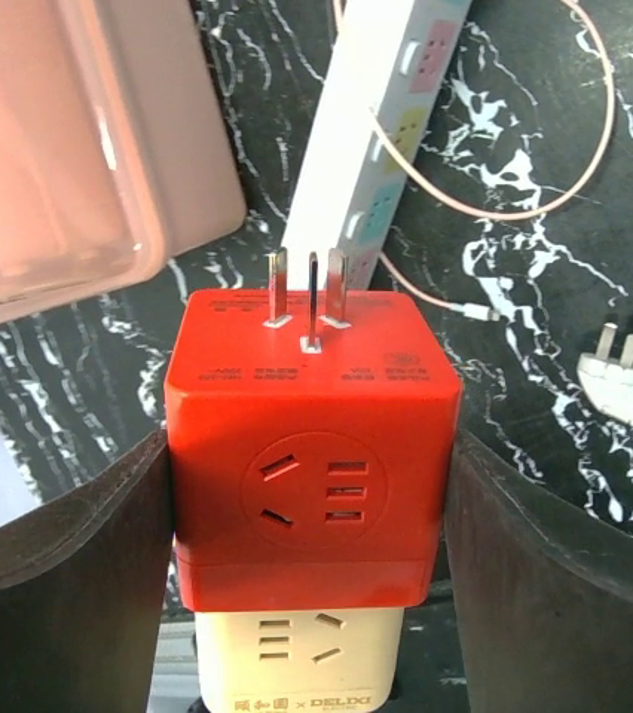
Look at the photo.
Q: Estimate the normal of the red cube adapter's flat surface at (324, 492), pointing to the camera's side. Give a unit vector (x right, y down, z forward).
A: (0.06, 0.44, -0.90)
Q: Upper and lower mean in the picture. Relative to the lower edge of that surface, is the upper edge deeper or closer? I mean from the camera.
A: Closer.
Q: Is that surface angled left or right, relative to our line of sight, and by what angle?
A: Right by 5 degrees.
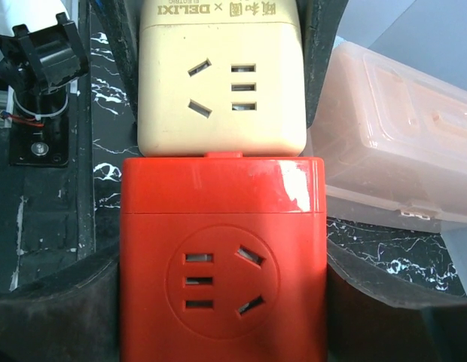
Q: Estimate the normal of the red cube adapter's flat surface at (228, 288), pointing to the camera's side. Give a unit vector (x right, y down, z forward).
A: (0.02, -0.13, -0.99)
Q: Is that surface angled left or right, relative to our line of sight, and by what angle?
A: 0 degrees.
